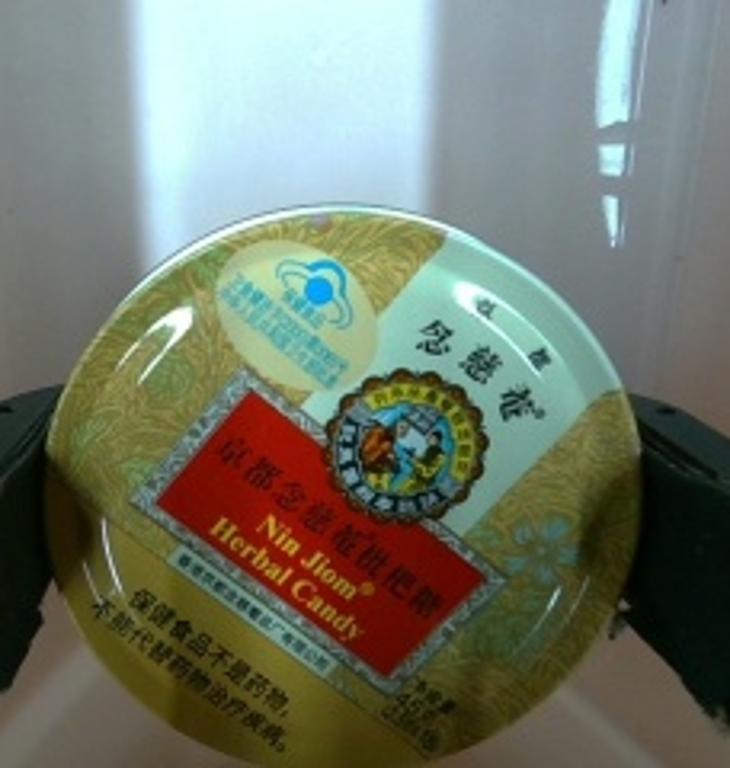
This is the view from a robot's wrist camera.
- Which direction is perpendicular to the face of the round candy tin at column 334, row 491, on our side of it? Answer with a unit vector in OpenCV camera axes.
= [0.11, 0.19, -0.97]
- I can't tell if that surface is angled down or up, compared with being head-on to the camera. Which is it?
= down
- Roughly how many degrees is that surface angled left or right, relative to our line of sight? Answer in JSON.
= {"direction": "right", "degrees": 4}
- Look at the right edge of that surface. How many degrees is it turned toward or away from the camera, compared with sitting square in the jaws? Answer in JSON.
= {"direction": "toward", "degrees": 2}
